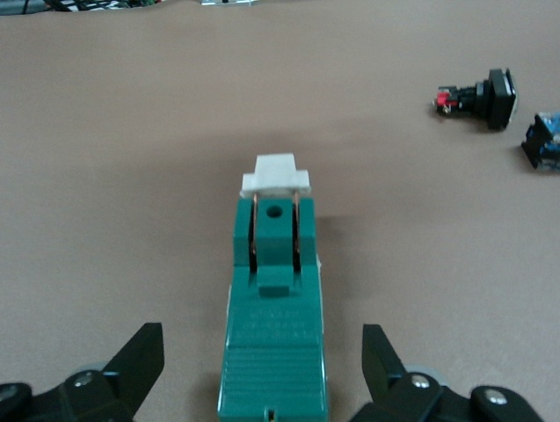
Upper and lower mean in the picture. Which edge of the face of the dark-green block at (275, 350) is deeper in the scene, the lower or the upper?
Upper.
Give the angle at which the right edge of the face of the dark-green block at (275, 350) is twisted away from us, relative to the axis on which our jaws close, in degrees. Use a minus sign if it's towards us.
-2
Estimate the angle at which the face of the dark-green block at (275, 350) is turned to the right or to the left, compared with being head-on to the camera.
4 deg left.
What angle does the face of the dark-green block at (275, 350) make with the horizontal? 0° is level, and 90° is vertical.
2 deg.
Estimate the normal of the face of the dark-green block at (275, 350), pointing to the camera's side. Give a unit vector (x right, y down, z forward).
x=-0.05, y=-0.66, z=-0.75
